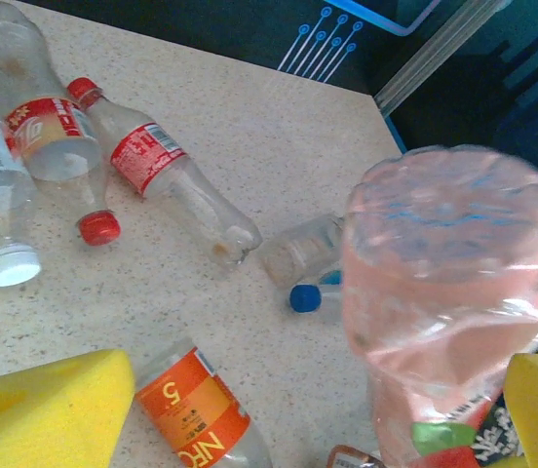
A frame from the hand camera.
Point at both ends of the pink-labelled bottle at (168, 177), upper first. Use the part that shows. (74, 80) and (245, 257)
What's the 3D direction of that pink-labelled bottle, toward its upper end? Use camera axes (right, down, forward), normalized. x=-0.68, y=-0.73, z=-0.09
